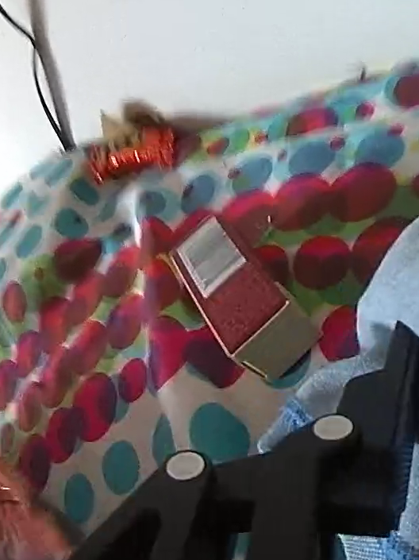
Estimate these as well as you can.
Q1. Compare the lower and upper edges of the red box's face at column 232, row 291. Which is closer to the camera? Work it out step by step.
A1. Normal (right, down, forward): [-0.53, -0.51, -0.68]
Result: the lower edge

